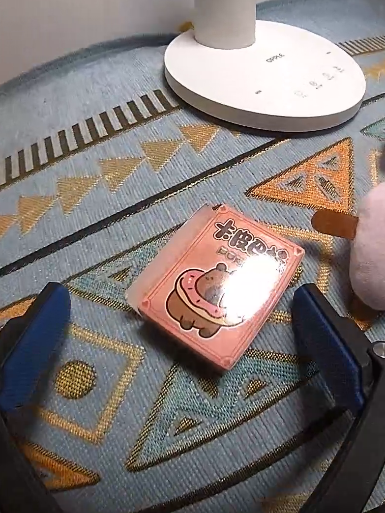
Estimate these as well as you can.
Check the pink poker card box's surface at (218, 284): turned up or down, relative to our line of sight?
Up.
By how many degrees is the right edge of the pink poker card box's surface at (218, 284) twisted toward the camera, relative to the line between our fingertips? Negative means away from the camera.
4
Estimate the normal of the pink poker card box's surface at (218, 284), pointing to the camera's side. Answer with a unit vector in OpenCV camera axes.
(-0.02, -0.42, -0.91)
